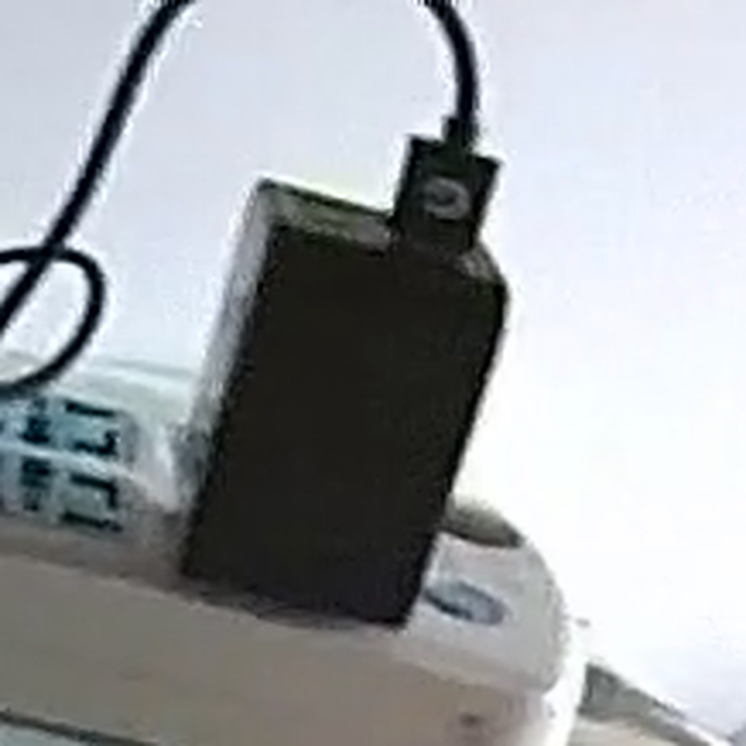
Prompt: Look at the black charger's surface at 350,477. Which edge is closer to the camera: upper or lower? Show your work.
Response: Normal (right, down, forward): [0.09, 0.27, -0.96]
Result: Upper.

